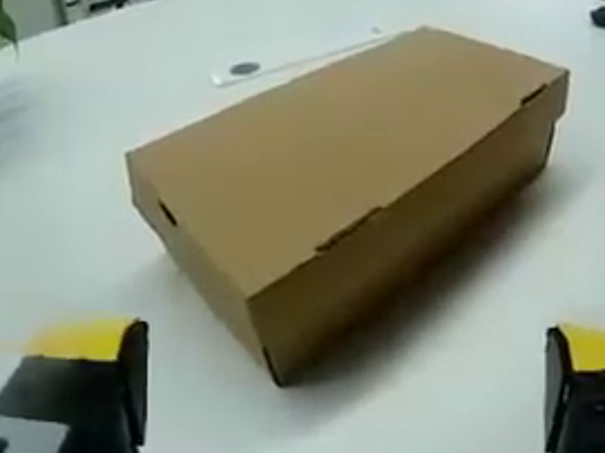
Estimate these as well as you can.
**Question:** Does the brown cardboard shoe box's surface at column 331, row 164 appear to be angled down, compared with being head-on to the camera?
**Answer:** No

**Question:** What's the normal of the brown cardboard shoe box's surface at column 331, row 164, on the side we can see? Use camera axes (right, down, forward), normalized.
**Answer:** x=-0.12, y=-0.72, z=-0.68

